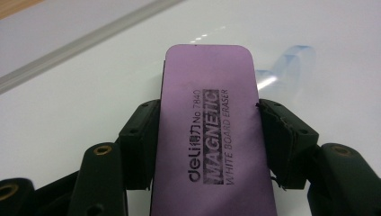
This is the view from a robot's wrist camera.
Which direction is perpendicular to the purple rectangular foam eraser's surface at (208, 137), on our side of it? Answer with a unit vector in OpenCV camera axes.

x=0.02, y=-0.43, z=-0.90

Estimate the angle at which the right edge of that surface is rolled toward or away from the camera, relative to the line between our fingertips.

away by 1°

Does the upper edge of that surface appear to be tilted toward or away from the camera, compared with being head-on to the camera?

away

